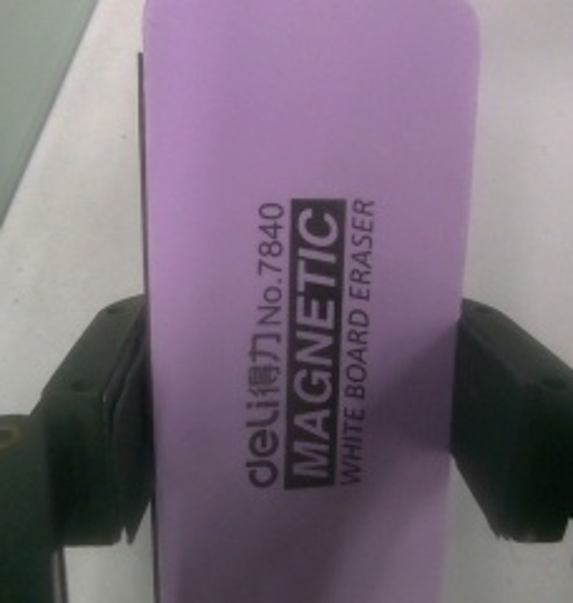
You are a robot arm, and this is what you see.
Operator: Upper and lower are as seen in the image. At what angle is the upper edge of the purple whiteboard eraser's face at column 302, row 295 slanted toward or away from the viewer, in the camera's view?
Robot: toward the viewer by 6 degrees
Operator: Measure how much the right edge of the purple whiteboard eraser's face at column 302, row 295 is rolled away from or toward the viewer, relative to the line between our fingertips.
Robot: away from the viewer by 8 degrees
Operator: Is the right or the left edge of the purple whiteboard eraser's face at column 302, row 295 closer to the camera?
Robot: the left edge
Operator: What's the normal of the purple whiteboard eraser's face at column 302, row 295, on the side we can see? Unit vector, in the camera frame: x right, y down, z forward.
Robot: x=0.22, y=0.11, z=-0.97
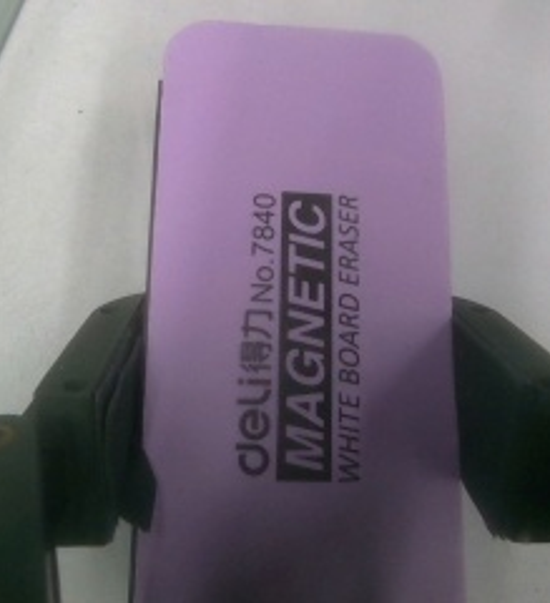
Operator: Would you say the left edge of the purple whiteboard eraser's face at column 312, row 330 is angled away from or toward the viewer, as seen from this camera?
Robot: toward the viewer
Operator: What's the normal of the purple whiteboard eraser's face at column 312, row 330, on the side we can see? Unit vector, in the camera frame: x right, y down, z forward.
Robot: x=0.16, y=-0.16, z=-0.97
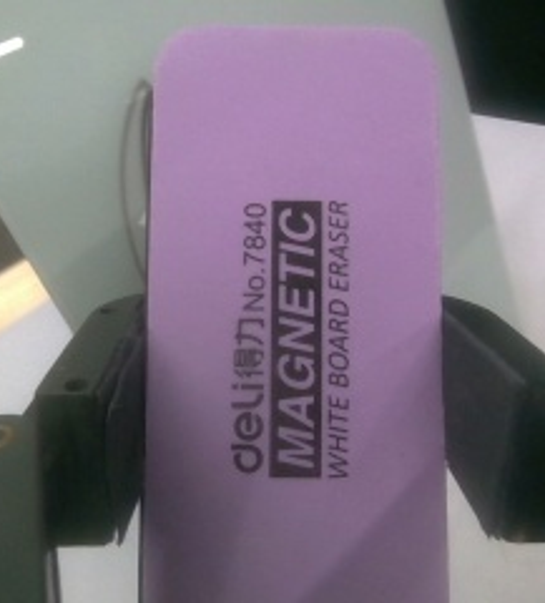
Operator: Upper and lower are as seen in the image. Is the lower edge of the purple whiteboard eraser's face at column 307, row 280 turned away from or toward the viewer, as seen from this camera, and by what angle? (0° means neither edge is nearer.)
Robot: toward the viewer by 3 degrees
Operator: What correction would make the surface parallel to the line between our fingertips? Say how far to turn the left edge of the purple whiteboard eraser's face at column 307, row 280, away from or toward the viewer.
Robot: turn it away from the viewer by 1 degree
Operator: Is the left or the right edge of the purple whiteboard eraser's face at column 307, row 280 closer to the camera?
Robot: the left edge
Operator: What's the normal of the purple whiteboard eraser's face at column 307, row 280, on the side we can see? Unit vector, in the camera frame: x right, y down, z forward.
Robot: x=0.10, y=-0.02, z=-1.00
